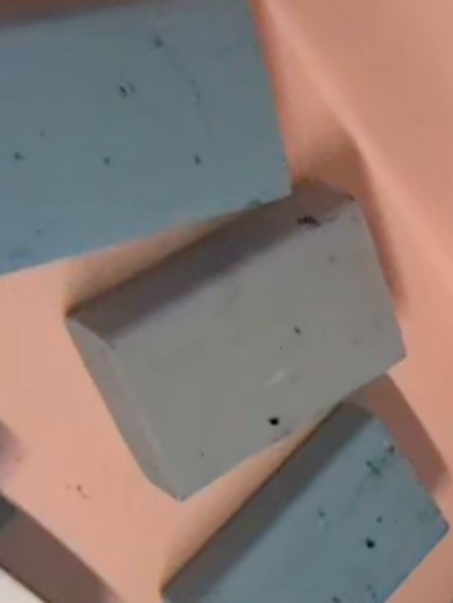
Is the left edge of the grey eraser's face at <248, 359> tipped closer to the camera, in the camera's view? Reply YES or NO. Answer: YES
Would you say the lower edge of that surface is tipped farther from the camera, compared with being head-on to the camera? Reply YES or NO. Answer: YES
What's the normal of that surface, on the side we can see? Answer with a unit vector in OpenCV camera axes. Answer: [0.51, 0.26, -0.82]
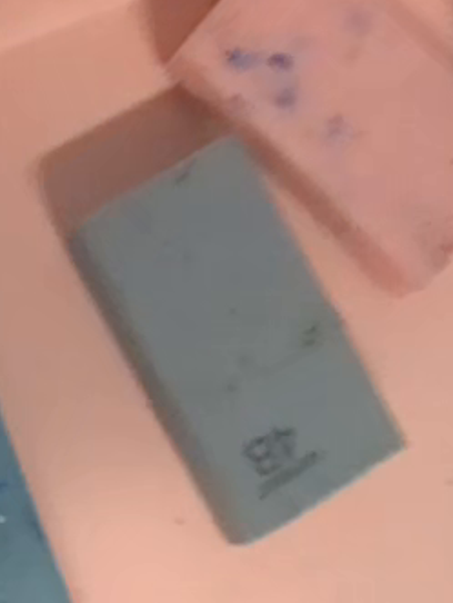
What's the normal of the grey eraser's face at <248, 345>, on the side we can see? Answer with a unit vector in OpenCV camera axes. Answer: [0.33, -0.19, -0.92]
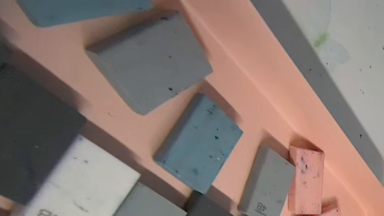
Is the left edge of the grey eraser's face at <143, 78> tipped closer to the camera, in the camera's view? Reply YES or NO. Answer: YES
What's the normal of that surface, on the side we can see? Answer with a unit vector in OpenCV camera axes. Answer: [0.46, 0.12, -0.88]
